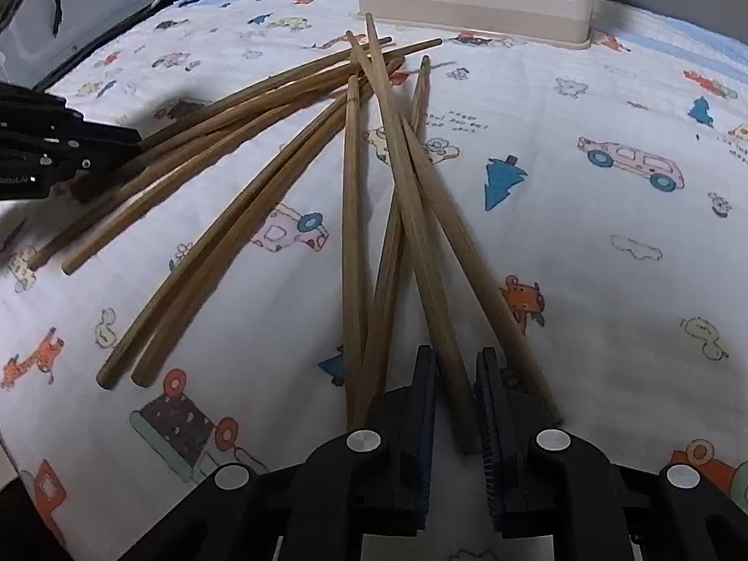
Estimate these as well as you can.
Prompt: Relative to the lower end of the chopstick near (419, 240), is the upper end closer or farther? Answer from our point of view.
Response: Farther.

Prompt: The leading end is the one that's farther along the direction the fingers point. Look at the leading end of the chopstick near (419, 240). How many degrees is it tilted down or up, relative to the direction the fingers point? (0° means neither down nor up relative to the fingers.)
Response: 38° up.

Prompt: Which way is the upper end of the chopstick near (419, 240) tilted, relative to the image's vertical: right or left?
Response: Left.

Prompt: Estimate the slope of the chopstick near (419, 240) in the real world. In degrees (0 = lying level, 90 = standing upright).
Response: 2°.

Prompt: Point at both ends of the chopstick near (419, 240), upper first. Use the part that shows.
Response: (369, 27) and (475, 452)

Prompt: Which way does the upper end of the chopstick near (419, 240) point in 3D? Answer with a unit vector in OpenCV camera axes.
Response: [-0.13, -0.81, 0.57]

